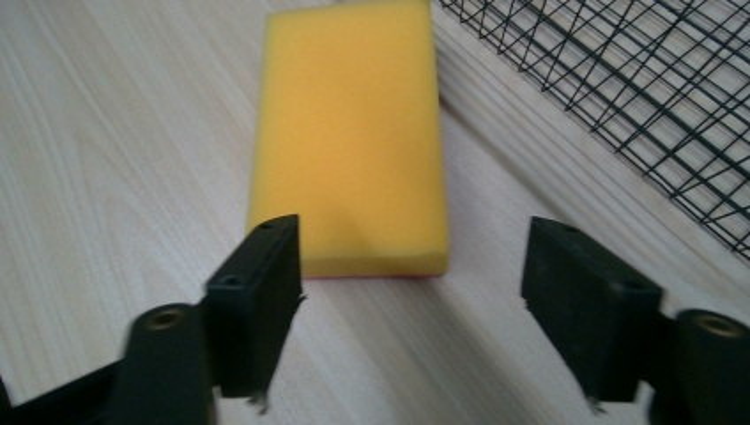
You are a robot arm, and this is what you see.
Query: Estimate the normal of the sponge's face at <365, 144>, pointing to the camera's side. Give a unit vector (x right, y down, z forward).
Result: [-0.10, -0.29, -0.95]
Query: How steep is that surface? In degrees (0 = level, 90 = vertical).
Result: 2°
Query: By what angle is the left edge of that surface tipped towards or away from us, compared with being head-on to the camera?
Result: Away by 8°
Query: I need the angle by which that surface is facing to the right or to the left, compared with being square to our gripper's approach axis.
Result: Left by 7°
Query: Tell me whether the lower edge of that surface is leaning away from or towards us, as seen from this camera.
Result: Towards
